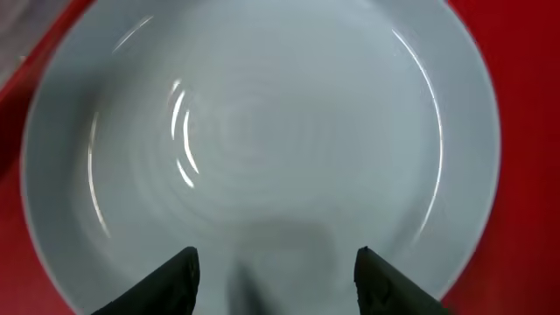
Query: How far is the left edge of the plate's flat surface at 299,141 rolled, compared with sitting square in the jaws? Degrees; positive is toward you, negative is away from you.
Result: -6
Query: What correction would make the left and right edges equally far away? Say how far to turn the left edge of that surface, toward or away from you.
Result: Turn it 2° toward me.
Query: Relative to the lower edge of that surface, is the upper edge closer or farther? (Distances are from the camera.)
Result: Farther.
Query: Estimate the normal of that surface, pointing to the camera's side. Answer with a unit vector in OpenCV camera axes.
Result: (-0.09, -0.26, -0.96)
